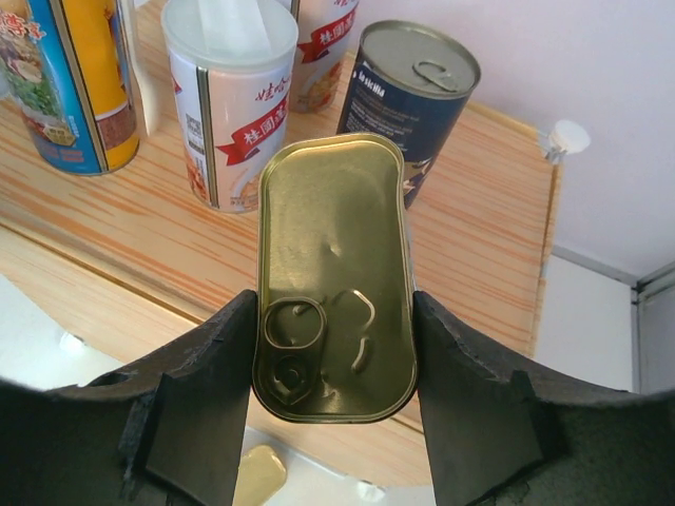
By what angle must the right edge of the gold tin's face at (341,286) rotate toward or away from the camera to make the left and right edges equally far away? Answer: Turn it away from the camera by 9°.
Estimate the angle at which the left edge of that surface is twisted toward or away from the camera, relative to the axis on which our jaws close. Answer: Away by 10°.
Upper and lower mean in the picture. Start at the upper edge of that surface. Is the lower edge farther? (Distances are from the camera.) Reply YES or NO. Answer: NO
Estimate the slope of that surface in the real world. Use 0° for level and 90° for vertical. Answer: 26°.
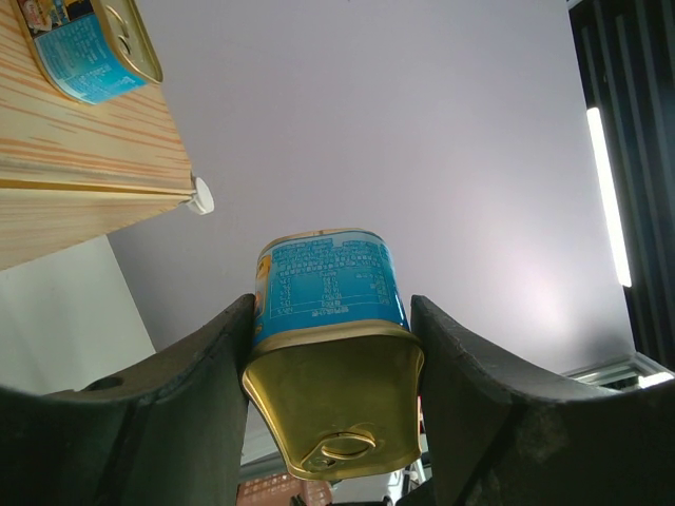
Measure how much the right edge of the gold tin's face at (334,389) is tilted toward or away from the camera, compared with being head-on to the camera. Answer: Away by 7°.
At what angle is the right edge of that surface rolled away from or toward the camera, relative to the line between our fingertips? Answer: Away by 4°.
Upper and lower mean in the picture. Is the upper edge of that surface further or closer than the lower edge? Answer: Closer.
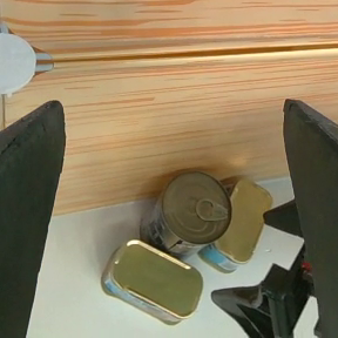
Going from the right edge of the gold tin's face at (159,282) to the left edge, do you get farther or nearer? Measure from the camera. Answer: Nearer.
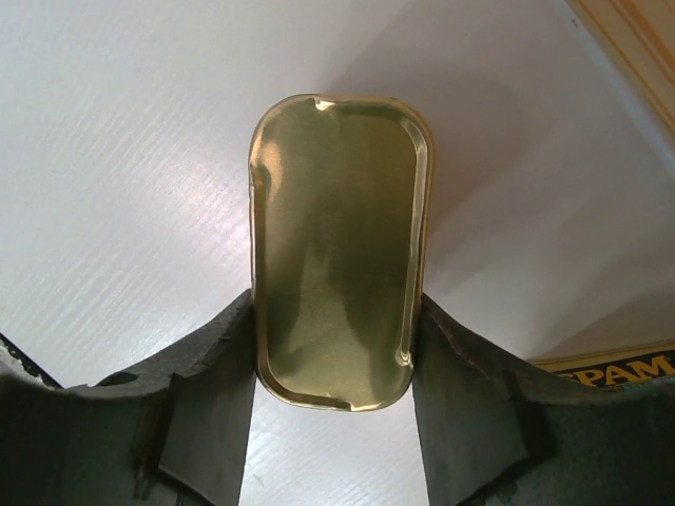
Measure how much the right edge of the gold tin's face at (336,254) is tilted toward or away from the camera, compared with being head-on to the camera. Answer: Toward by 6°.
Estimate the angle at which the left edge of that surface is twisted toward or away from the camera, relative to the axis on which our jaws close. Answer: Away by 6°.
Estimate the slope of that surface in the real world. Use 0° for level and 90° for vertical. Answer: 6°.
